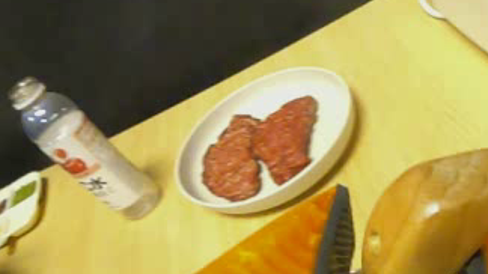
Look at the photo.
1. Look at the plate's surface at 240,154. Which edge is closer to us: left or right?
Right
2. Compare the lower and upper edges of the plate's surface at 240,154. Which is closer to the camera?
Lower
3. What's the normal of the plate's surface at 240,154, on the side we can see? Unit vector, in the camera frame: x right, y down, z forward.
(-0.57, -0.63, -0.53)
